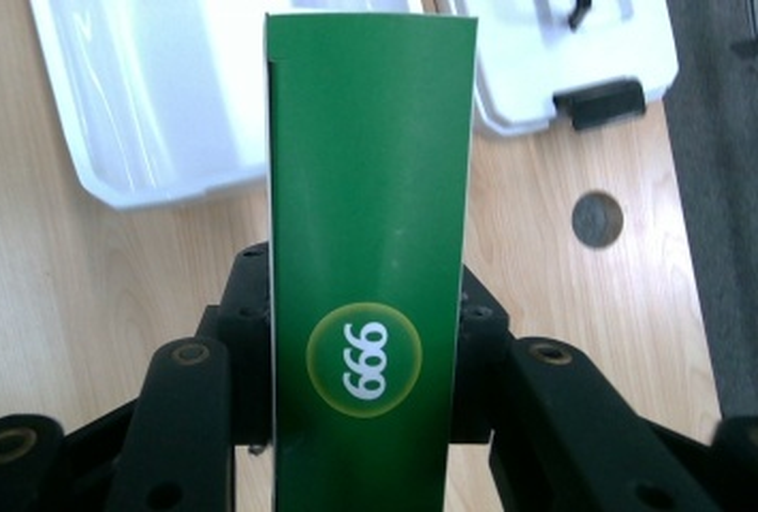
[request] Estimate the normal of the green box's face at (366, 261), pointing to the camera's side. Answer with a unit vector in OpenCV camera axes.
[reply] x=0.14, y=0.20, z=-0.97
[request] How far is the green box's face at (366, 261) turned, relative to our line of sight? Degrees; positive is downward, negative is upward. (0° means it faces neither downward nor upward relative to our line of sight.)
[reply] 12
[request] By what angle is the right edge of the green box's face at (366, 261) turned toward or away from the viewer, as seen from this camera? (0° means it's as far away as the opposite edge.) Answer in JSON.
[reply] {"direction": "away", "degrees": 7}
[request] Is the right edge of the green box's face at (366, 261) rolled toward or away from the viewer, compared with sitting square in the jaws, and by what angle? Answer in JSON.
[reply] {"direction": "toward", "degrees": 1}
